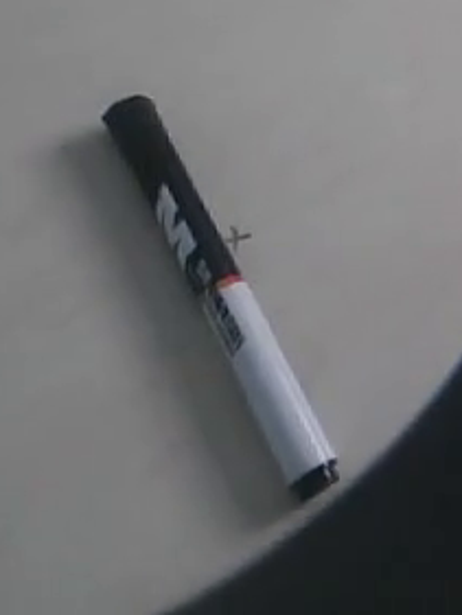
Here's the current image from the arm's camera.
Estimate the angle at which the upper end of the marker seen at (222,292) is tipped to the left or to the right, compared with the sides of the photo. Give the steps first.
Ends: upper (122,100); lower (323,490)
Result: 27 degrees left.

